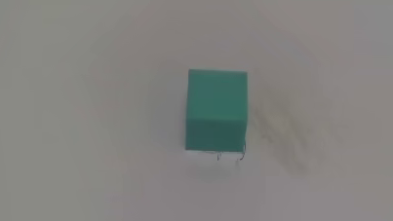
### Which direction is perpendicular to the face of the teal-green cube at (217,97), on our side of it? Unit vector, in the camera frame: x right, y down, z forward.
x=0.00, y=-0.49, z=-0.87

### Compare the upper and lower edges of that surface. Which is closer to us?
the lower edge

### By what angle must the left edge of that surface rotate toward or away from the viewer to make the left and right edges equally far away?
turn it away from the viewer by 2°

